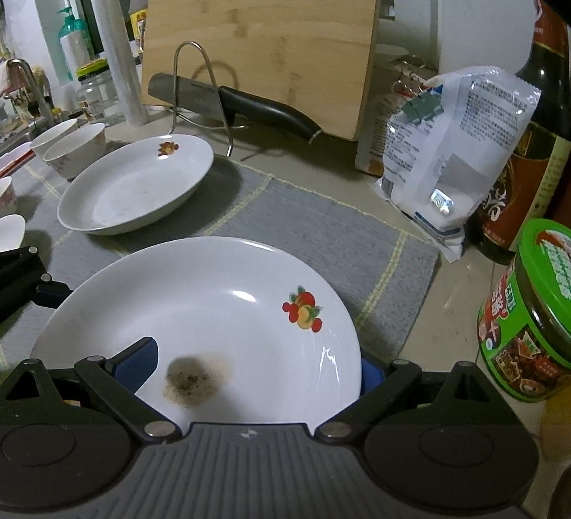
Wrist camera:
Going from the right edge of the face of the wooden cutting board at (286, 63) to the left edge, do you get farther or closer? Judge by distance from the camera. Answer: Farther
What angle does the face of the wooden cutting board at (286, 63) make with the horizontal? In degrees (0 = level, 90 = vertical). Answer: 71 degrees
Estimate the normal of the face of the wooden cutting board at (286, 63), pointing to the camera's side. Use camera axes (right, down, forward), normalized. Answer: [-0.54, 0.37, -0.76]
